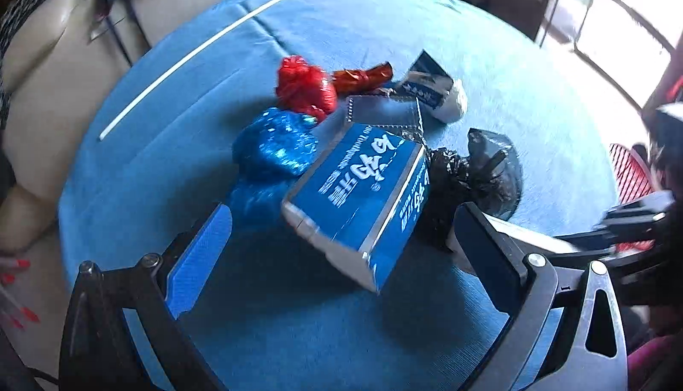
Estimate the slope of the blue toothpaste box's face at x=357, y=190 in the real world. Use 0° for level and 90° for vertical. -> 2 degrees
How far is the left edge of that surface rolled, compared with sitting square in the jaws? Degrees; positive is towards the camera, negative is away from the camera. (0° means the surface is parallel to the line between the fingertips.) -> -3
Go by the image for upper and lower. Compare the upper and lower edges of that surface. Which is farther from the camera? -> upper
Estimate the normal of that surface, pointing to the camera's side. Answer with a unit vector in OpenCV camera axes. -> [-0.04, -0.46, -0.88]
